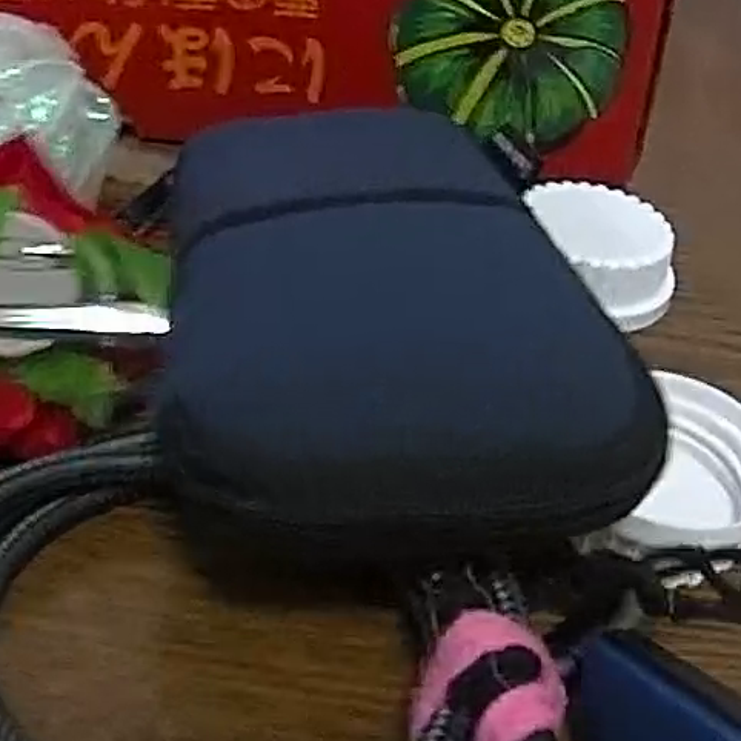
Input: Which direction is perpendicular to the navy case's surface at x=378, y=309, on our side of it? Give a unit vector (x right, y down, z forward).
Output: (0.01, -0.82, -0.57)
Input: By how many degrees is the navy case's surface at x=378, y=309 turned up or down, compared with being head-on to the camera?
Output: Up by 58 degrees.
